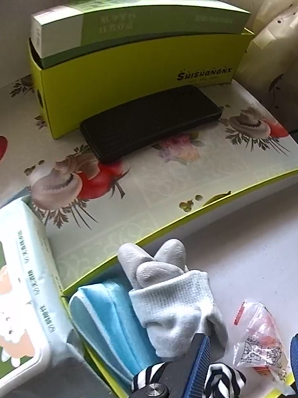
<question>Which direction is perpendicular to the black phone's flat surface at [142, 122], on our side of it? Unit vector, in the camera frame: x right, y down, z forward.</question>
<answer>[0.03, -0.51, -0.86]</answer>
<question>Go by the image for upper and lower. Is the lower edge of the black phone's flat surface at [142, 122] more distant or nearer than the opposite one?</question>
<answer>Nearer</answer>
